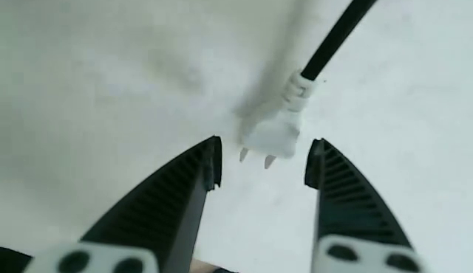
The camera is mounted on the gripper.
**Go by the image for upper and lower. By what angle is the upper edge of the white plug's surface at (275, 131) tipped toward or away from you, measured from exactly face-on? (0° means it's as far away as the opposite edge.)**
39 degrees toward

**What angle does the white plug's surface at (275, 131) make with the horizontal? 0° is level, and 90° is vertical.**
3 degrees

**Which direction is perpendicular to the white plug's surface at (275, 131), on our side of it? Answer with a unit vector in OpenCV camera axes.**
[-0.14, 0.64, -0.75]

